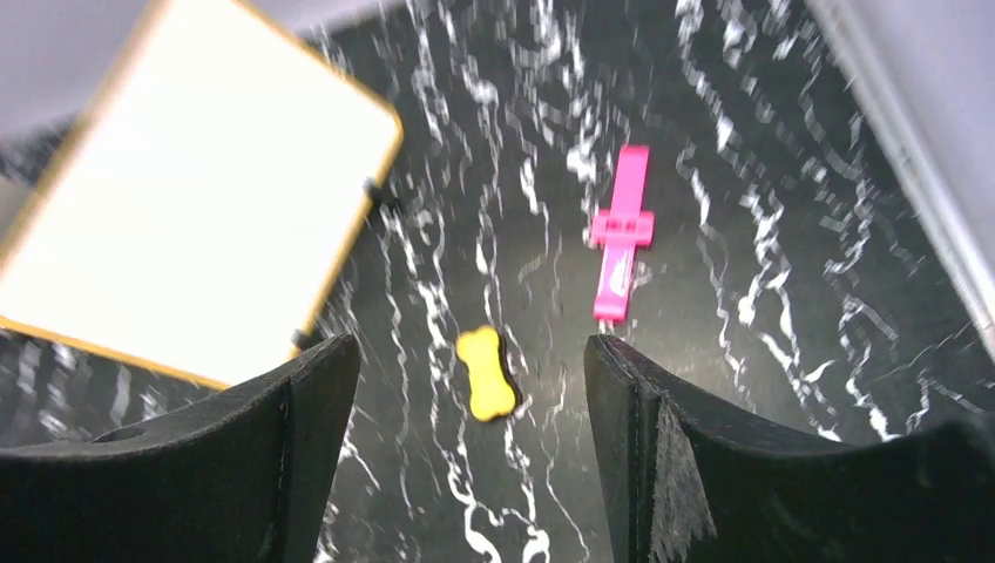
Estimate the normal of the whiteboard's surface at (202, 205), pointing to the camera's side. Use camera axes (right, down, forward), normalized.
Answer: x=0.60, y=0.09, z=-0.80
